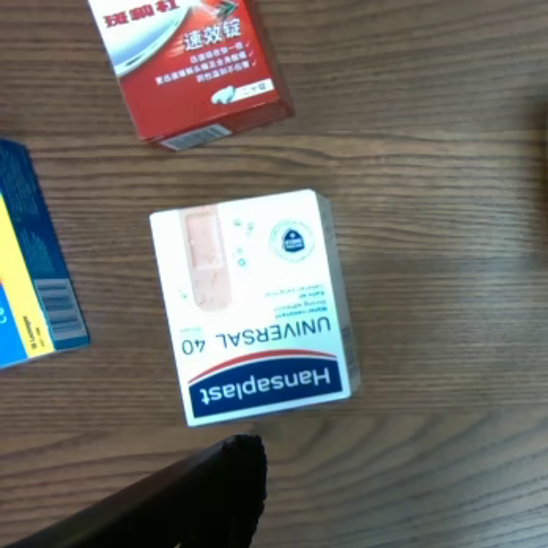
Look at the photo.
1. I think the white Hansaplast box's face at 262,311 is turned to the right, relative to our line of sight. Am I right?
no
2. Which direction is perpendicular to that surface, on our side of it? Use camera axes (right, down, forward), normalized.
(-0.30, 0.00, -0.95)
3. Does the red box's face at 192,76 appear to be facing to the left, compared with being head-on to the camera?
yes
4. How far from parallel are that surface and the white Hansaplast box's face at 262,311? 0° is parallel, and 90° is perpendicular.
3 deg
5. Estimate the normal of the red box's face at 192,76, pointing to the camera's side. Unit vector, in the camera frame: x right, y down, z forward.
(-0.34, 0.03, -0.94)
